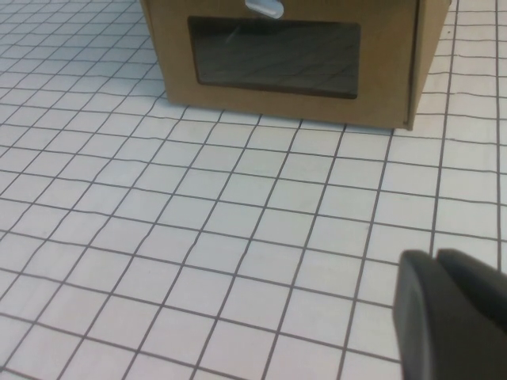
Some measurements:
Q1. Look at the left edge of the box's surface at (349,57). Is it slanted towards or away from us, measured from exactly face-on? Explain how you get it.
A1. Normal (right, down, forward): x=-0.42, y=0.65, z=-0.64
Result: away

